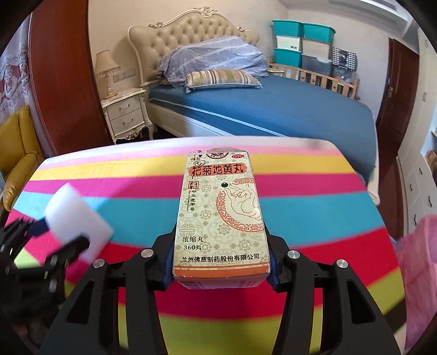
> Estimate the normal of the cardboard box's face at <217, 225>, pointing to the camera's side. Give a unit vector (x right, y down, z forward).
[-0.07, -0.69, -0.72]
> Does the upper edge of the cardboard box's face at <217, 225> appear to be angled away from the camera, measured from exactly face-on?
Yes
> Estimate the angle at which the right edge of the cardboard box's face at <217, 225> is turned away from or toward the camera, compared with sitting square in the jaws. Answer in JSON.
{"direction": "toward", "degrees": 4}
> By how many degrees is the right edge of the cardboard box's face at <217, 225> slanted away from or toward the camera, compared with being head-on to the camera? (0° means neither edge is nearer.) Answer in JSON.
{"direction": "toward", "degrees": 5}
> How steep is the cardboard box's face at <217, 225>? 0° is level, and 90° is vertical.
3°
